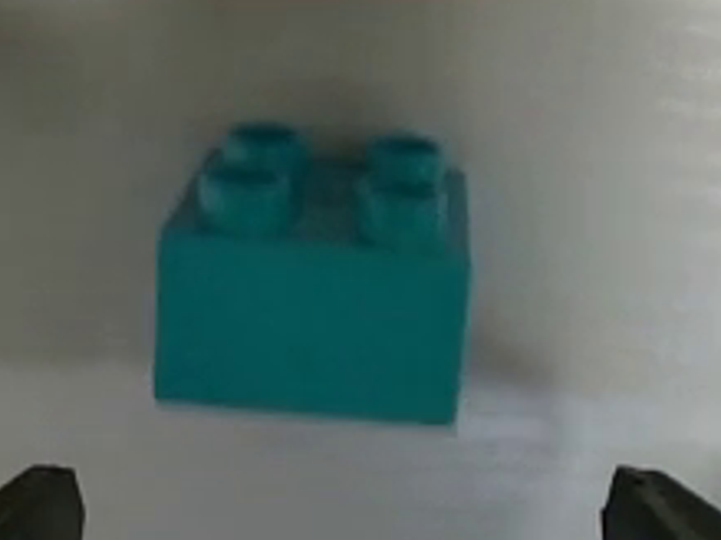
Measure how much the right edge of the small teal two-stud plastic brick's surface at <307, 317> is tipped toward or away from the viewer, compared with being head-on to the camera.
toward by 6 deg

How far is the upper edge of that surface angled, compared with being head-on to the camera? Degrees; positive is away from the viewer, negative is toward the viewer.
-20

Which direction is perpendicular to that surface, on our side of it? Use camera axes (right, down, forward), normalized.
(-0.06, 0.31, -0.95)

